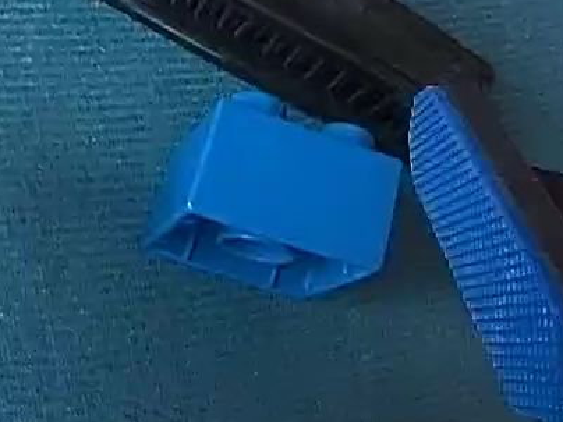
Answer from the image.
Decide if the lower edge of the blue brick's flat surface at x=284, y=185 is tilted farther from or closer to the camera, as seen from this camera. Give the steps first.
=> Normal (right, down, forward): [0.34, -0.19, -0.92]
Result: closer to the camera
